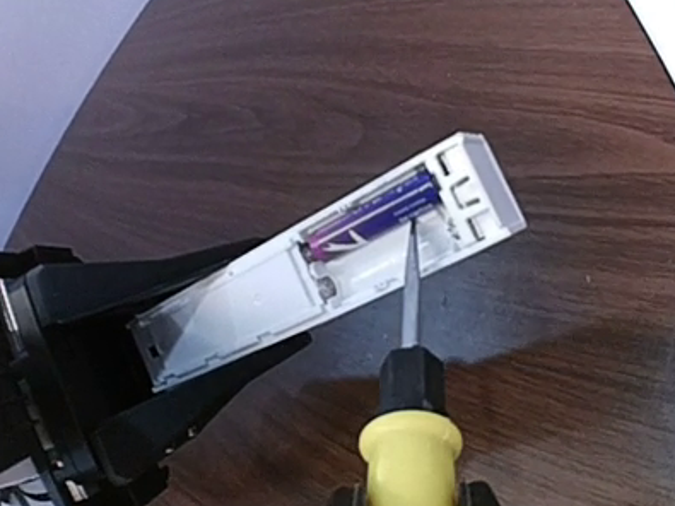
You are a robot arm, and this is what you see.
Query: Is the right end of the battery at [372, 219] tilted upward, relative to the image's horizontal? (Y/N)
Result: Y
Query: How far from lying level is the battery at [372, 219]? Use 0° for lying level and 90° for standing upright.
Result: 6 deg
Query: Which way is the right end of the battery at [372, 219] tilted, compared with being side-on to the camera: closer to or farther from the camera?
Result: Closer to the camera
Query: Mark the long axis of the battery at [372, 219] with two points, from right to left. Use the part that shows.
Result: [436, 184] and [307, 254]
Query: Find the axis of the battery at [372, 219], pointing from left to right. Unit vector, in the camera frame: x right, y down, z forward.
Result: (0.76, -0.40, -0.51)
